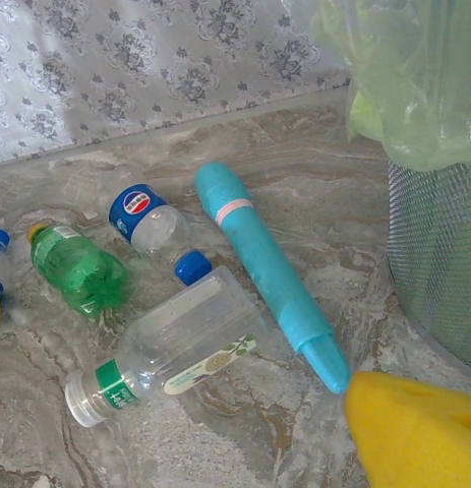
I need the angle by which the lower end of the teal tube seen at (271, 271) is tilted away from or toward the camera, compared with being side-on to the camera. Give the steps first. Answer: Ends: lower (344, 392); upper (207, 163)
Axis, upper to lower (right, down, forward): [0.41, 0.75, -0.53]
Result: Toward the camera by 29 deg
